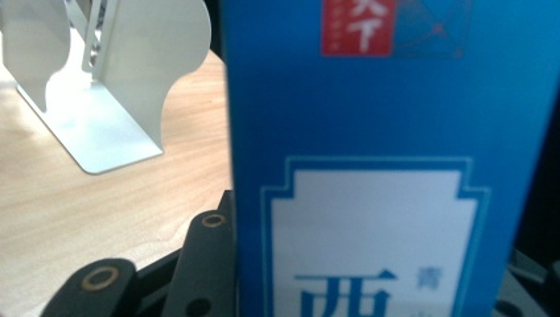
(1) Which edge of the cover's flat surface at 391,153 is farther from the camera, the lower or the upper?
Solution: the lower edge
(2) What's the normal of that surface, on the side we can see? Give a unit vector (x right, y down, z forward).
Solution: [-0.06, 0.31, -0.95]
